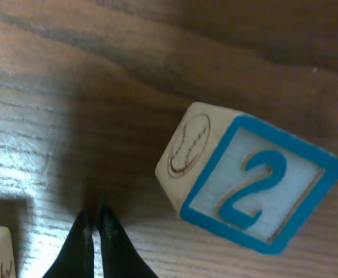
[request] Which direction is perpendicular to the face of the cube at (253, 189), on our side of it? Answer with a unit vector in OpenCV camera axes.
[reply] x=0.25, y=0.22, z=-0.94
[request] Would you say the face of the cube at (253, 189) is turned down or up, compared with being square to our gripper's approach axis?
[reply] Up
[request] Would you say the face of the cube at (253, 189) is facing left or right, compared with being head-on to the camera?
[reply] Right
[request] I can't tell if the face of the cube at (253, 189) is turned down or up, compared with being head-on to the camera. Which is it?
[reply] Down
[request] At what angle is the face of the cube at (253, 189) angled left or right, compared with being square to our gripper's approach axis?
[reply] 2 degrees left
